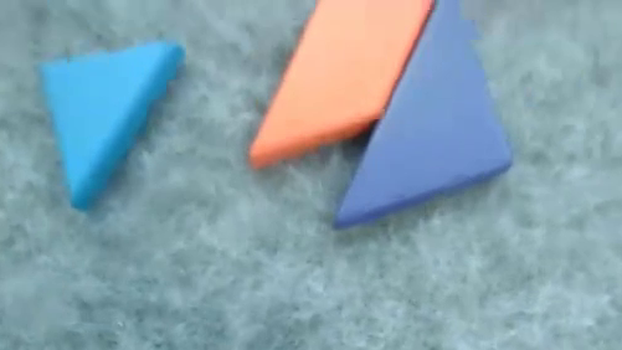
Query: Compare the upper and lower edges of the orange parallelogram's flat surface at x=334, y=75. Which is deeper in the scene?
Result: The upper edge.
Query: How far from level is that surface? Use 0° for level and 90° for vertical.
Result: 1°.
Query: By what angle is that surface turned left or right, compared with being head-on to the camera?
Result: 0°.
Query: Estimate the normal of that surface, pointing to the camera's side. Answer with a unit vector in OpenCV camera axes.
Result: [-0.04, -0.24, -0.97]
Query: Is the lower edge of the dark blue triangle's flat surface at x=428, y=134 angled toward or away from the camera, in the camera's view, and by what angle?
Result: 21° toward the camera.
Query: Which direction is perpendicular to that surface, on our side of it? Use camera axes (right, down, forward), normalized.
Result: [-0.07, -0.29, -0.95]
